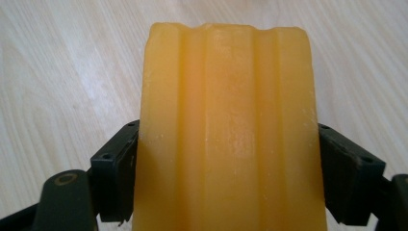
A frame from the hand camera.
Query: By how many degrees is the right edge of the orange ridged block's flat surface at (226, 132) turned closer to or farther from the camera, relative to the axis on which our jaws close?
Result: 0°
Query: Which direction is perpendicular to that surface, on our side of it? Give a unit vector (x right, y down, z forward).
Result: x=0.02, y=-0.18, z=-0.98
